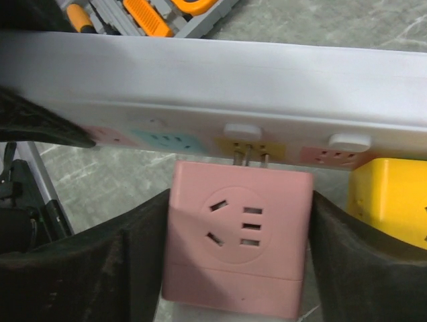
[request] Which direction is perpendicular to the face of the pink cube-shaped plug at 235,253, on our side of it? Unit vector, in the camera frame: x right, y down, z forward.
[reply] [-0.22, -0.06, -0.97]
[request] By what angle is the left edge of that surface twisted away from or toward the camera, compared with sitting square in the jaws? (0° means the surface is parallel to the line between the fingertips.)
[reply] 5 degrees away from the camera
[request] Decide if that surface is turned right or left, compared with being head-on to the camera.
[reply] left
